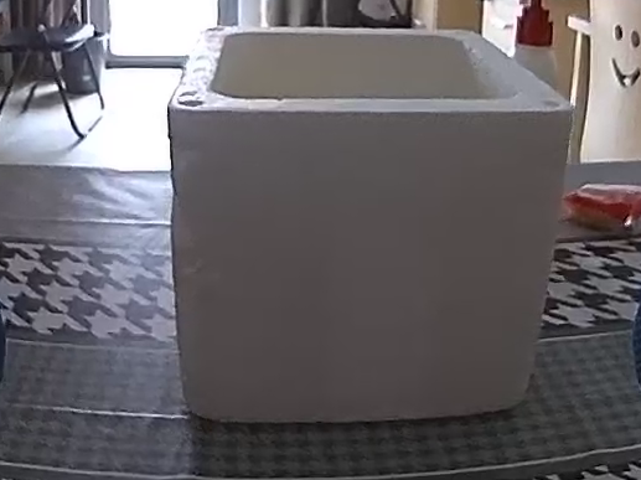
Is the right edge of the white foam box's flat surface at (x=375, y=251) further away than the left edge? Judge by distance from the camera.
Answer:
Yes
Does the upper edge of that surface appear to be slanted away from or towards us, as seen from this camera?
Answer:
Towards us
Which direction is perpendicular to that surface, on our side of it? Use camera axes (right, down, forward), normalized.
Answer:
(0.07, 0.45, -0.89)
